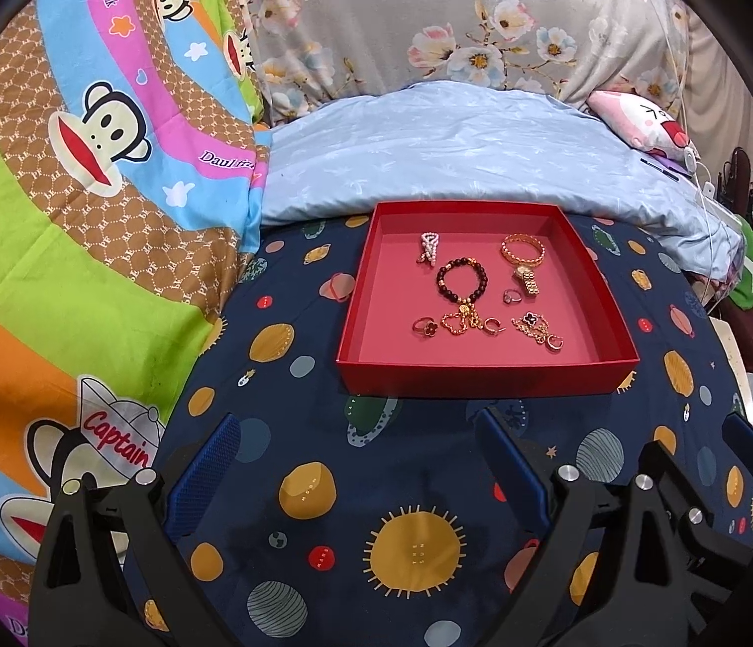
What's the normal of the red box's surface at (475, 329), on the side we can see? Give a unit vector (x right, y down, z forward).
(-0.13, -0.64, -0.76)

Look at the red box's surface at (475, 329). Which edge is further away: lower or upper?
Upper

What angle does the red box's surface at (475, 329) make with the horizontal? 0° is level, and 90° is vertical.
1°

